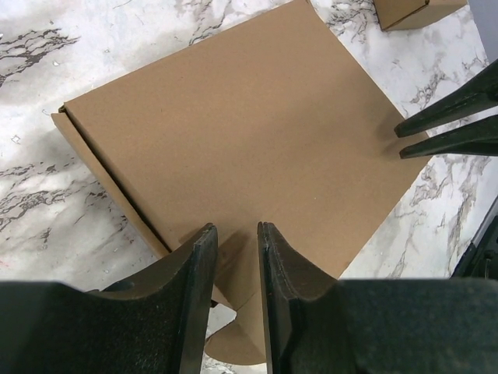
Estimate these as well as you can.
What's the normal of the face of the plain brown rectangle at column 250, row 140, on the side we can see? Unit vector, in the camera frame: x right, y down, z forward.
[0.35, -0.31, -0.89]

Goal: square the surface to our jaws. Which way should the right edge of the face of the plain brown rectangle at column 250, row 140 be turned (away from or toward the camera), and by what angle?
turn it 20° toward the camera

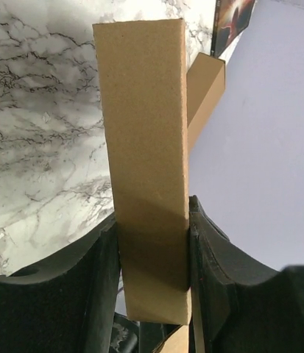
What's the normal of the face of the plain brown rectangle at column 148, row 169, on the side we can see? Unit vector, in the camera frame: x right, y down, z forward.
[-0.12, 0.36, -0.93]

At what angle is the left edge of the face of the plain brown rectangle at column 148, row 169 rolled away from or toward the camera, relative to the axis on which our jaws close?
4° away from the camera

